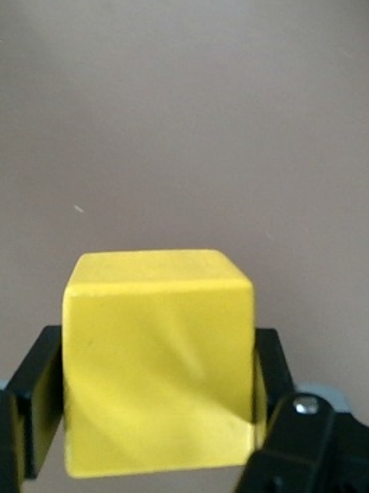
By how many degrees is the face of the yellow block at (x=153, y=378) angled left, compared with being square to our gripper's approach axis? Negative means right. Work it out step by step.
Normal (right, down, forward): (0.07, 0.12, -0.99)
Fingers: (0.02, -0.27, 0.96)
Result: -5
